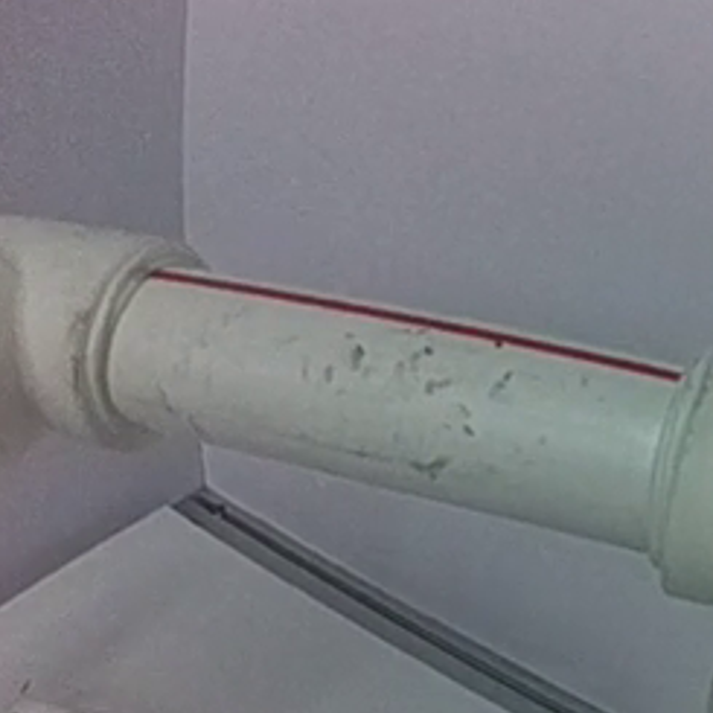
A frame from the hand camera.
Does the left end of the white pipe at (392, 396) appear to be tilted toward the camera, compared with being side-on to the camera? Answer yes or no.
No
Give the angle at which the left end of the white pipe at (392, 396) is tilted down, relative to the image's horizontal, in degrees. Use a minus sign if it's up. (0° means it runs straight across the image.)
-15
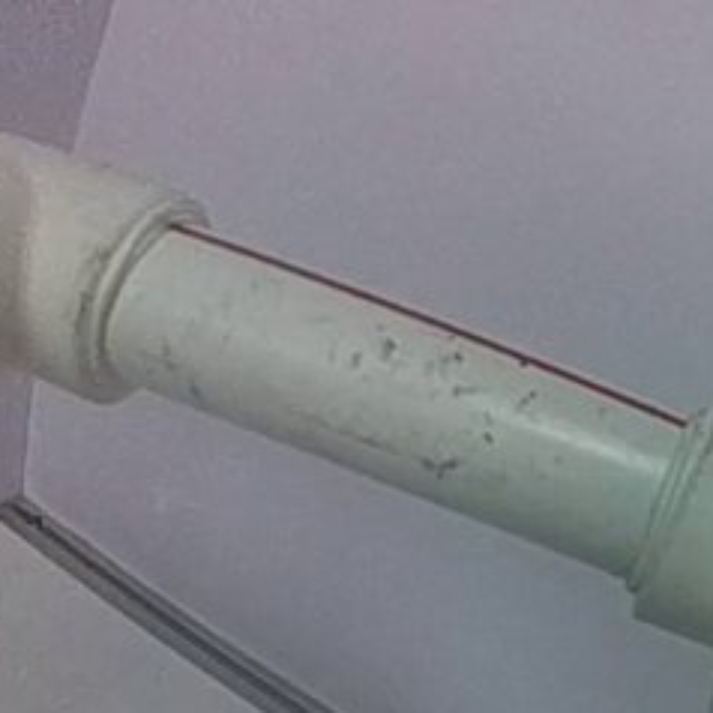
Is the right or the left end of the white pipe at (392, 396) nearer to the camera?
The right end
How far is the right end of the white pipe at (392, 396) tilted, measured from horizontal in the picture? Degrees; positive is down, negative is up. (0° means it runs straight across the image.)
22
